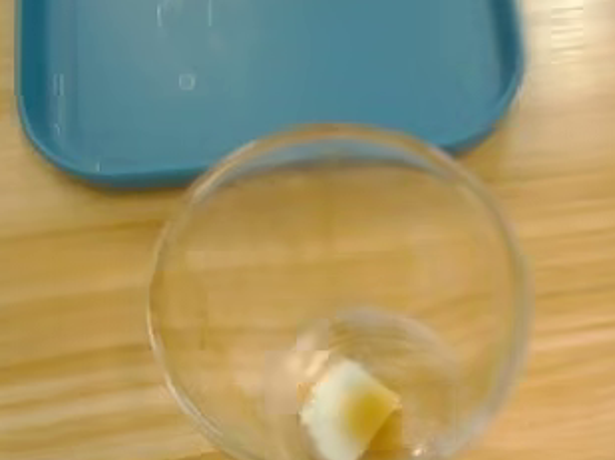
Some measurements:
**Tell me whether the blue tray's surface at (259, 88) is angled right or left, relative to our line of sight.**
left

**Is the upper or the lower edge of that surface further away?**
the upper edge

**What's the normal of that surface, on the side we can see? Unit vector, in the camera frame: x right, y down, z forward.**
[-0.14, -0.52, -0.84]

